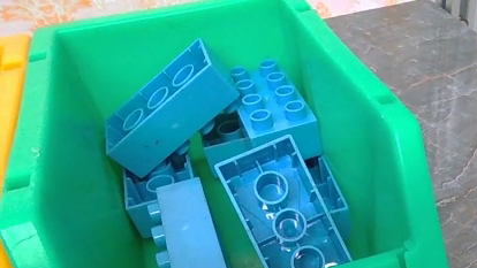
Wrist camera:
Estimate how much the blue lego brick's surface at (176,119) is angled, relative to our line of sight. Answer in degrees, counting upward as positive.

-23

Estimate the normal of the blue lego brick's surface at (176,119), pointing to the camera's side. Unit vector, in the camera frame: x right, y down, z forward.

(0.15, 0.41, -0.90)

